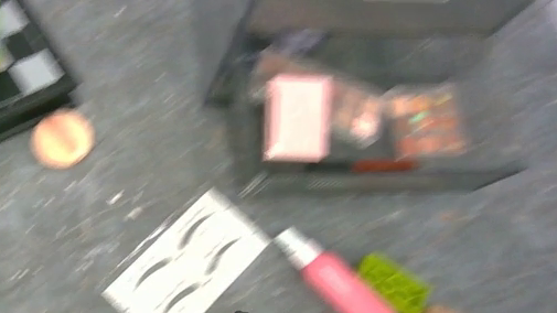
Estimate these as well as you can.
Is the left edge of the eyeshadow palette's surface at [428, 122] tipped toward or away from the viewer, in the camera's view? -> toward
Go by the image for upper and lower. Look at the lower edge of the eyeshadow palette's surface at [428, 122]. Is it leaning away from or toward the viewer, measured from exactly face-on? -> toward
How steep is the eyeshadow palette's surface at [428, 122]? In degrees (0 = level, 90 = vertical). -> 6 deg
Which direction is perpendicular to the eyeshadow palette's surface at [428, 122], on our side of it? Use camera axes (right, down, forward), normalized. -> [0.37, -0.39, -0.85]
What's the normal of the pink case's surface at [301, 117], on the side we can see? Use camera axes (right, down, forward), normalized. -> [0.36, -0.26, -0.90]
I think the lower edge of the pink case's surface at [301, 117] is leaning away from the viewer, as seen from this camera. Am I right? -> no
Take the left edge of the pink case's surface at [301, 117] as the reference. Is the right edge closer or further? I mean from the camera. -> further
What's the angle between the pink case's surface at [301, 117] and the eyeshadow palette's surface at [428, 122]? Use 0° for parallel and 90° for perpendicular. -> 8 deg
